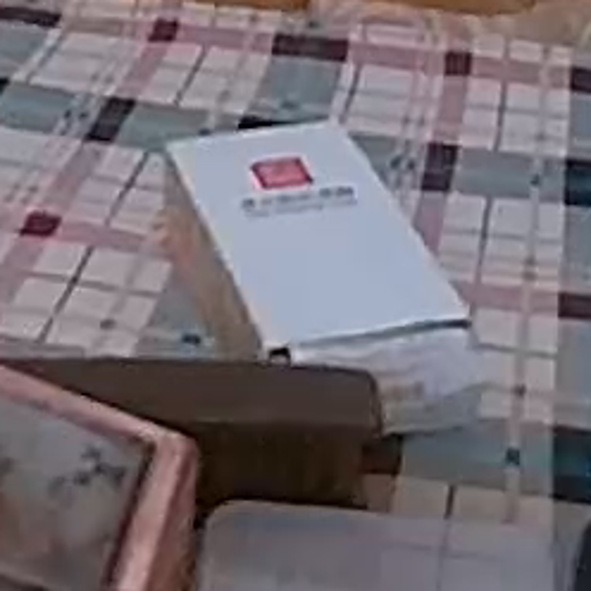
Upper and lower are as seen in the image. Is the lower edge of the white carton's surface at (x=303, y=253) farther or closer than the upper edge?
Closer.
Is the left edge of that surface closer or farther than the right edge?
Closer.
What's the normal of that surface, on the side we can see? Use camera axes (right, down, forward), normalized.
[0.09, -0.81, -0.58]
